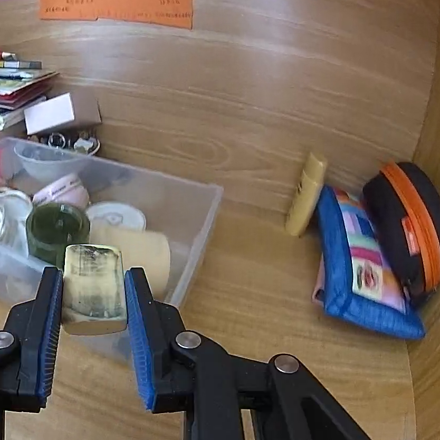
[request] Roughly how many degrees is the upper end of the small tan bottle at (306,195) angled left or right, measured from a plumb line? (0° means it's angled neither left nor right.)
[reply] 0 deg
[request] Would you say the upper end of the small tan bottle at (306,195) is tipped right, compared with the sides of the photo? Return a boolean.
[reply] true
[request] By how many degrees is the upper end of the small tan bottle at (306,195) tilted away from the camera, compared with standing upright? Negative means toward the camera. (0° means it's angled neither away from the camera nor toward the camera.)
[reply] -1
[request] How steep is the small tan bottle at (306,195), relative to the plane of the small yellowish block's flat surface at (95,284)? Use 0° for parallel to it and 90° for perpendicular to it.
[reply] 82 deg
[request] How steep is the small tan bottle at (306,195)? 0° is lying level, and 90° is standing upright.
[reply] 89 deg
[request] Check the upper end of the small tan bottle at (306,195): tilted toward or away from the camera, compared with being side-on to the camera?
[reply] toward
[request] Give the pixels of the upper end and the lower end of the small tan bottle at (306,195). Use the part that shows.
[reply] (320,155) and (290,235)
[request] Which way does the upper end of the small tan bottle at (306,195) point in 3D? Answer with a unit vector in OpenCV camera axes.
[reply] [0.22, -0.80, -0.56]
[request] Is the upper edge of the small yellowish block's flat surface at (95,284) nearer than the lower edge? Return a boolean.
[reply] false
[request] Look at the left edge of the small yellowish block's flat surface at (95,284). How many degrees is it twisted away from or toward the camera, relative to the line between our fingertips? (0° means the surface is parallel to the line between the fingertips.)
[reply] toward by 3 deg
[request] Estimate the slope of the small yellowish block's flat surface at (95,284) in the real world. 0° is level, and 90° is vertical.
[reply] 8 deg
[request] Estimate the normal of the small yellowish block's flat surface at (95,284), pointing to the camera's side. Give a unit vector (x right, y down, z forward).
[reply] [0.32, -0.72, -0.62]
